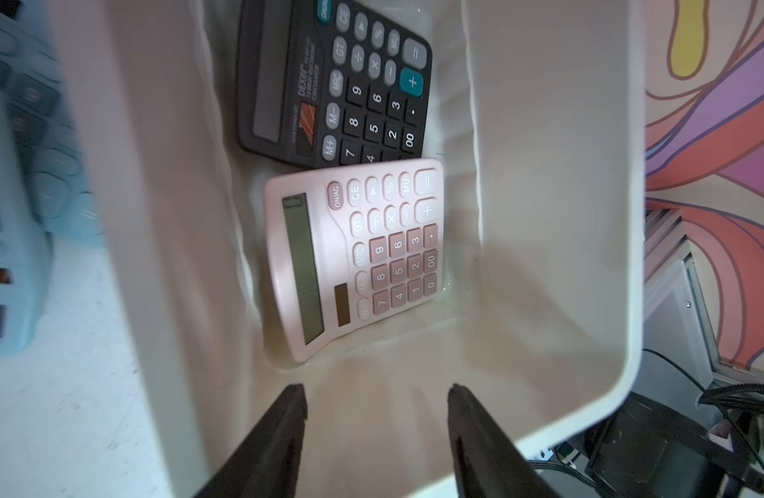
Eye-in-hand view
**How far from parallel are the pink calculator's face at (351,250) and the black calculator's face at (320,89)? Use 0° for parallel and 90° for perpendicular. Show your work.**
Normal (right, down, forward): (0.54, 0.21, -0.81)
Other normal: (0.43, 0.16, -0.89)
Result: 8 degrees

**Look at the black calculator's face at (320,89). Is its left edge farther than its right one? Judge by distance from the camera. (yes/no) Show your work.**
Normal (right, down, forward): (0.43, 0.16, -0.89)
Result: no

